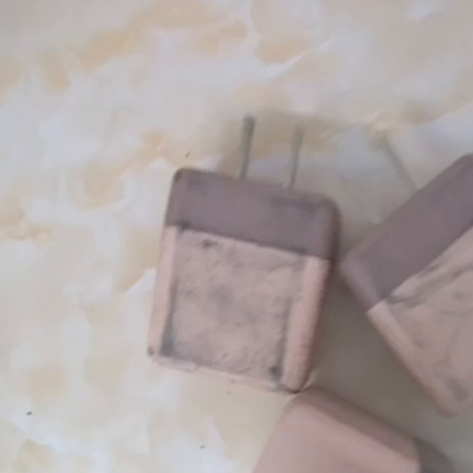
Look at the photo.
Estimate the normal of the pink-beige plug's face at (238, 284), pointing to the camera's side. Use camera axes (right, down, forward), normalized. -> [-0.27, -0.12, -0.96]
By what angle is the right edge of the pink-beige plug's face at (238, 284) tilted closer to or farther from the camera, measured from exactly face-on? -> 16 degrees closer
